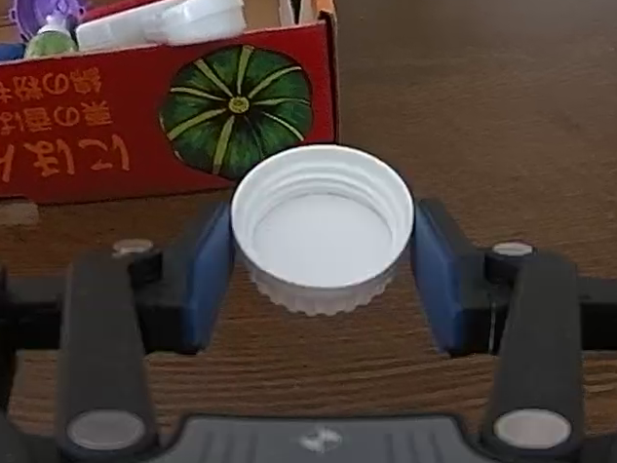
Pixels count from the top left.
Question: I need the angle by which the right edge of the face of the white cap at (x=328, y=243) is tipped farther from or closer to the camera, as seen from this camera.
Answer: 0°

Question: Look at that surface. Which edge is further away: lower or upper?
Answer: the upper edge

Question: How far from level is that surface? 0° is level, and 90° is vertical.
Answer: 11°

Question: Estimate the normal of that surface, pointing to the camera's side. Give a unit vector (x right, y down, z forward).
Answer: (-0.02, -0.64, -0.77)

